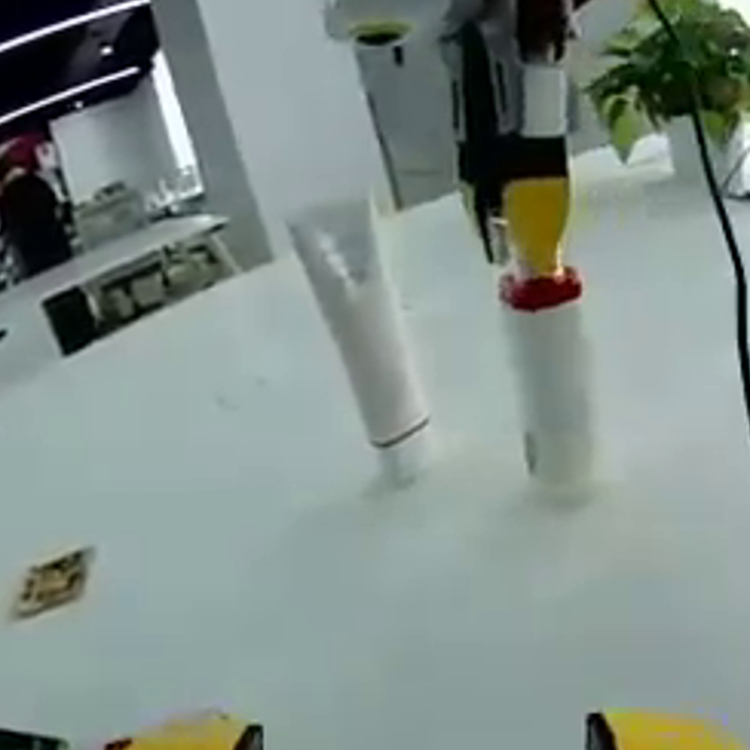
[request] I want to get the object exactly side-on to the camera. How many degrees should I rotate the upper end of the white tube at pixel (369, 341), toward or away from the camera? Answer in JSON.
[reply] {"turn": "away", "degrees": 19}
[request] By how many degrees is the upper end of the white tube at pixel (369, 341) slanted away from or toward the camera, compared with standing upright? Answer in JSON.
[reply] {"direction": "away", "degrees": 1}
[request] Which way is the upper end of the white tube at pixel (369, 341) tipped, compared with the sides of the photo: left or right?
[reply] Left.
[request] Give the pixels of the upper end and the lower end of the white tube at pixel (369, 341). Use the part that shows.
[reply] (325, 203) and (414, 479)
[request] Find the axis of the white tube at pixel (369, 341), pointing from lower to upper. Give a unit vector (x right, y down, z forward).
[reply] [-0.29, -0.89, -0.36]
